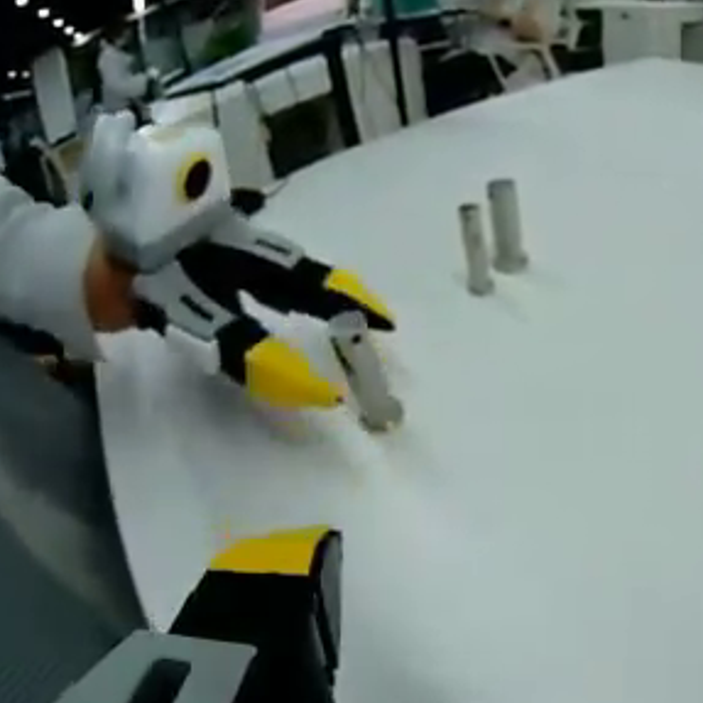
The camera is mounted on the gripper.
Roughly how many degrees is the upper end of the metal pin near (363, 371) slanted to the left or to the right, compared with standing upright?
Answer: Right by 1 degree.
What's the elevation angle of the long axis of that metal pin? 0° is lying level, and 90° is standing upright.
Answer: 88 degrees.
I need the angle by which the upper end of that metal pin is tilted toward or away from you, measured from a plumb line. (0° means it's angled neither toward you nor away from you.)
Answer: Away by 1 degree.
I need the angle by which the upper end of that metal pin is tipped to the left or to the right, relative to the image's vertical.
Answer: Left by 21 degrees.
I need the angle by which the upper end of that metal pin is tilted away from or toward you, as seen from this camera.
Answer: Toward by 38 degrees.
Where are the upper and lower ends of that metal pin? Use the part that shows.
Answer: (342, 313) and (386, 429)
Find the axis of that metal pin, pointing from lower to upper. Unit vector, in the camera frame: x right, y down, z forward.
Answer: (-0.29, -0.77, -0.57)
